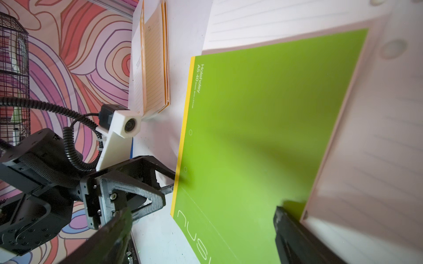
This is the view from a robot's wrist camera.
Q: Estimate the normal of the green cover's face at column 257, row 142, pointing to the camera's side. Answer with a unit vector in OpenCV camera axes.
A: [-0.75, -0.01, -0.66]
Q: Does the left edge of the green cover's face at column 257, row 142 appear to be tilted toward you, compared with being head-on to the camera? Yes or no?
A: No
